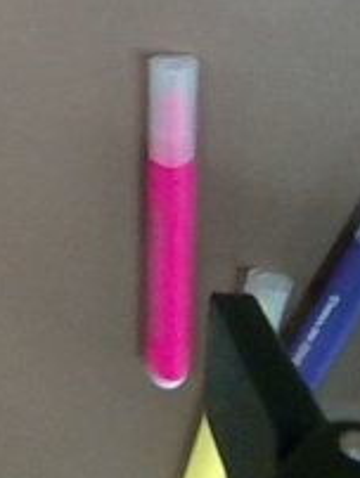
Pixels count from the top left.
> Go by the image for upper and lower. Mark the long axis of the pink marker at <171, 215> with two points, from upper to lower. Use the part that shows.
<173, 55> and <169, 387>
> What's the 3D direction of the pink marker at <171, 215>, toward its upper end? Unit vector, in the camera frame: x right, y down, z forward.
[0.03, -0.84, -0.55]
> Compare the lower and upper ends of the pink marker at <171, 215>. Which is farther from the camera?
Lower
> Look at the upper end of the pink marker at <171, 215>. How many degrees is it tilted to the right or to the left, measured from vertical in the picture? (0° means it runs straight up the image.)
1° right
